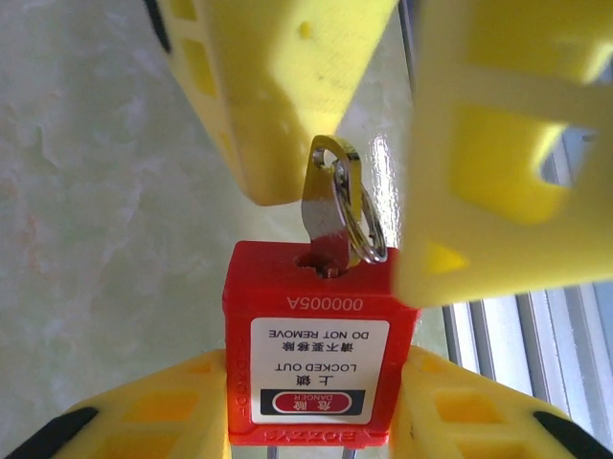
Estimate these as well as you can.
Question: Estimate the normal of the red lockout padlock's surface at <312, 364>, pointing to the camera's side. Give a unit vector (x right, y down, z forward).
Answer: (0.04, 0.41, -0.91)

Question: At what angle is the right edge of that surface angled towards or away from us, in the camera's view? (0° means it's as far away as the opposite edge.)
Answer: away by 4 degrees

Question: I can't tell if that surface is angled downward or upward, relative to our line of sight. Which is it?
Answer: down

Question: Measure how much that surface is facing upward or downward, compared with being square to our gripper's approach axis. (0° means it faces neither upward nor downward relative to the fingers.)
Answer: up by 5 degrees

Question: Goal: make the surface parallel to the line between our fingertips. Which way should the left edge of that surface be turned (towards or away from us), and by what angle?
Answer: turn it away from us by 4 degrees

